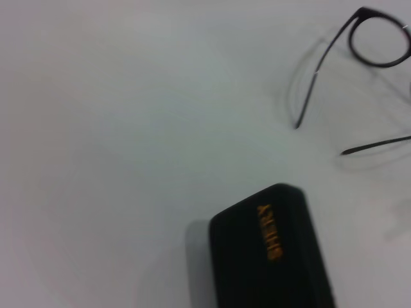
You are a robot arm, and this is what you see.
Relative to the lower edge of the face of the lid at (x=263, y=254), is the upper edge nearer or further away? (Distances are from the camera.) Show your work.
Normal (right, down, forward): [-0.79, -0.27, -0.55]
Result: further away
